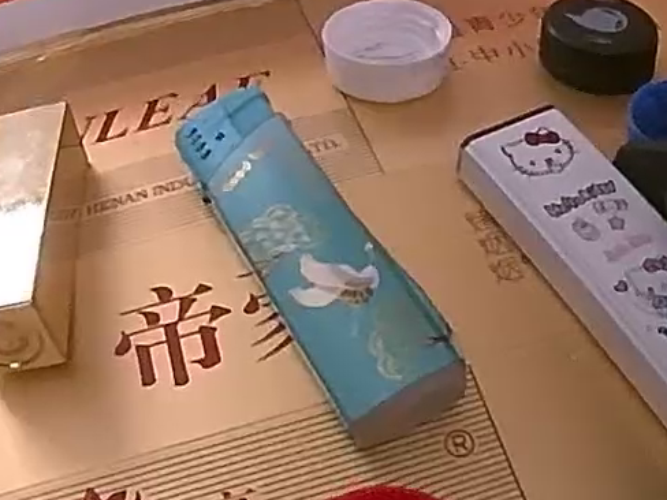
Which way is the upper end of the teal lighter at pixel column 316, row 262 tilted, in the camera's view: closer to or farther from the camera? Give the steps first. Ends: upper column 207, row 103; lower column 426, row 422
Axis, lower to upper (right, down, forward): x=-0.48, y=-0.68, z=0.56
Result: Farther.
